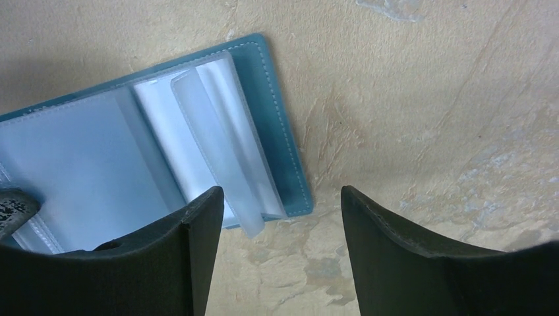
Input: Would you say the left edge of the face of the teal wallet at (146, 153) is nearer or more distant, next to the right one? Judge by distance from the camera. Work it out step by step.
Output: Normal (right, down, forward): x=-0.11, y=0.37, z=-0.92
Result: more distant
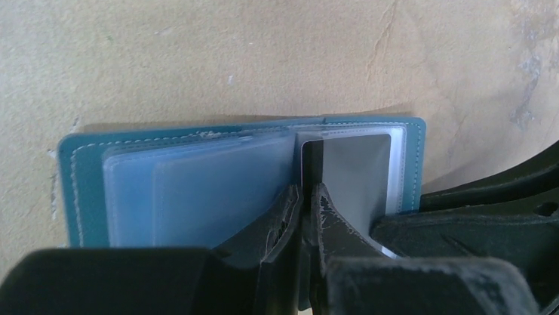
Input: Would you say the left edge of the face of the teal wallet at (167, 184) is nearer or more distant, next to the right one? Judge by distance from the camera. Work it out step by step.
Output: Normal (right, down, forward): x=0.42, y=0.28, z=-0.86
Result: nearer
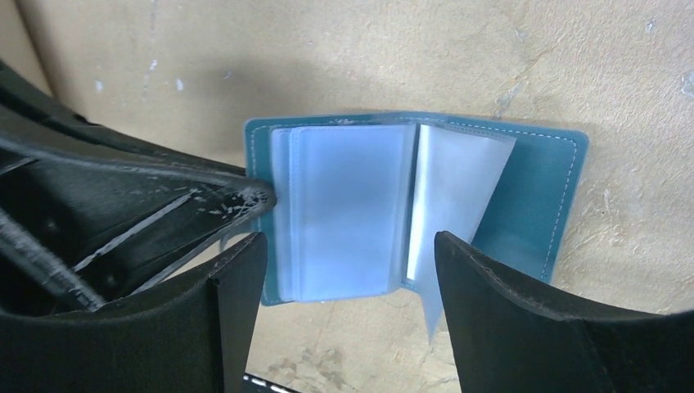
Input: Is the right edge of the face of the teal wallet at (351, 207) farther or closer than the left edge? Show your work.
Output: Normal (right, down, forward): x=0.20, y=0.38, z=-0.90
Result: farther
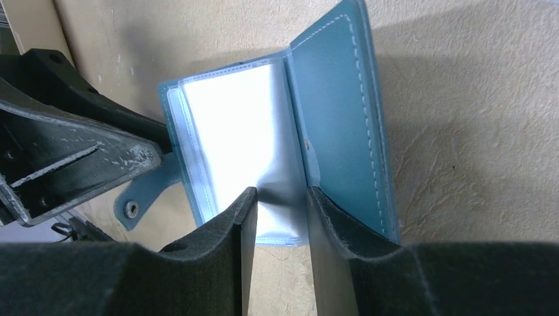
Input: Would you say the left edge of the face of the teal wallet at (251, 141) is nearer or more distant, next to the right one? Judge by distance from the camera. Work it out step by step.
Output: Normal (right, down, forward): x=-0.43, y=0.32, z=-0.85
Result: more distant
